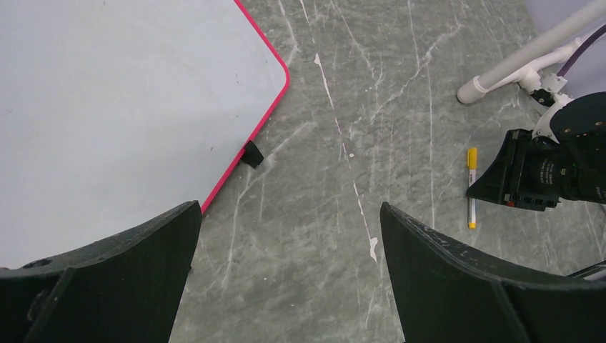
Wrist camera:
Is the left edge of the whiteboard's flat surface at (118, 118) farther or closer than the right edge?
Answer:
Closer
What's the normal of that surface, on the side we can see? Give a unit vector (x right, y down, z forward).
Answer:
[0.72, -0.01, -0.69]
